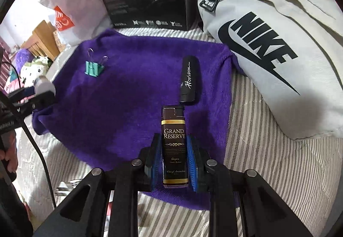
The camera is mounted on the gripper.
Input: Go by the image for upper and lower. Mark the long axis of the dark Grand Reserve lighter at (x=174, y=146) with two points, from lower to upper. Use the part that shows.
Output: (x=177, y=187) and (x=172, y=105)
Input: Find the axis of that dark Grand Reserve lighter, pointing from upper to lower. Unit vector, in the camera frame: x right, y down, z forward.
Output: (0.05, 0.95, -0.32)
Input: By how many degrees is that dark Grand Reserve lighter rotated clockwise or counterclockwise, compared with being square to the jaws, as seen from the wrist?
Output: 5° counterclockwise
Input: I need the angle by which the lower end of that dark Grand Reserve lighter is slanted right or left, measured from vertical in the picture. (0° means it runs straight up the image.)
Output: 4° right
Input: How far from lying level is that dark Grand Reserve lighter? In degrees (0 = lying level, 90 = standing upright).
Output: 1°
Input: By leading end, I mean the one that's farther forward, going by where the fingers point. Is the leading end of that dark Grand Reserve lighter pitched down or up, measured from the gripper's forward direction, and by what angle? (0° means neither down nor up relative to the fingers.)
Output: 50° up
